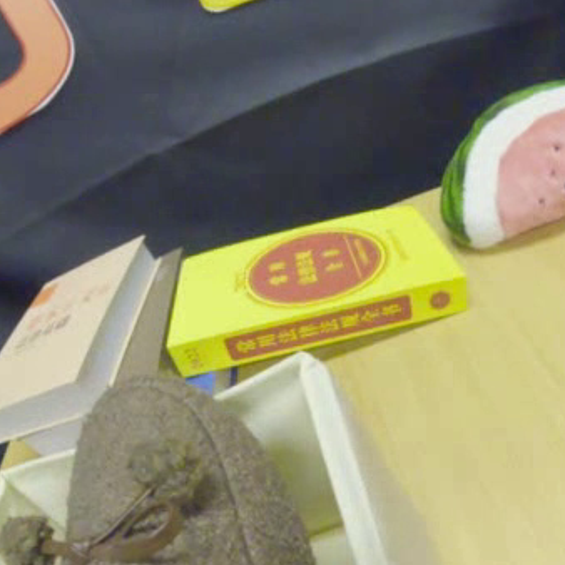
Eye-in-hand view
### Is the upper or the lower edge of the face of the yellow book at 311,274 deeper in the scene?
upper

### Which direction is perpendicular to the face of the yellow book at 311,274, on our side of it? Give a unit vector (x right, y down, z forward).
x=-0.27, y=-0.79, z=-0.55

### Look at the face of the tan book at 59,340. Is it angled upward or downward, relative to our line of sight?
up

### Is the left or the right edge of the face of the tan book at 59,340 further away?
left

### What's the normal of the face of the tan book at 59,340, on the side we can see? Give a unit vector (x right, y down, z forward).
x=-0.43, y=-0.76, z=-0.48

